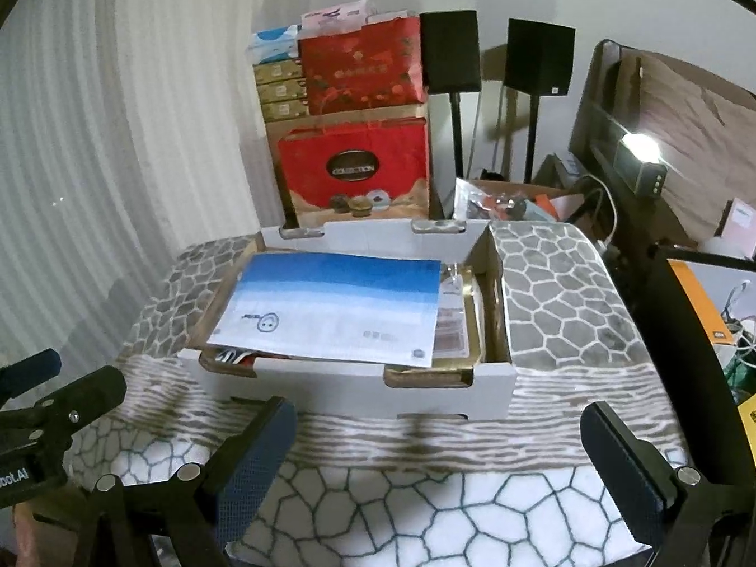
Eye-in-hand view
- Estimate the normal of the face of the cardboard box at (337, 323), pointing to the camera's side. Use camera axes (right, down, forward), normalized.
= x=-0.13, y=-0.66, z=-0.74
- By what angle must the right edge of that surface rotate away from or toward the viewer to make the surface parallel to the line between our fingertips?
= 0 deg
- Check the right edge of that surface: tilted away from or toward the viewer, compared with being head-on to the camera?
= toward
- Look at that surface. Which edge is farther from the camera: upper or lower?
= upper
